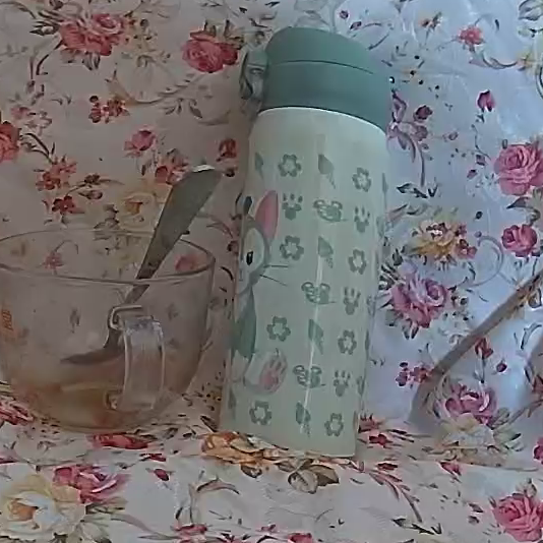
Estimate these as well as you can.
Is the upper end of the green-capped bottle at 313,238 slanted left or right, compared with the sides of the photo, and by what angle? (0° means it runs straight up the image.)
6 deg right
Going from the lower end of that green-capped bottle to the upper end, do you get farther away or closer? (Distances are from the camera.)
farther away
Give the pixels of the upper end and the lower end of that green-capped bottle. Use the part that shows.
327,28 and 284,449
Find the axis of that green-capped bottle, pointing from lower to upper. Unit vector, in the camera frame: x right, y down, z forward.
[0.14, -0.99, 0.10]
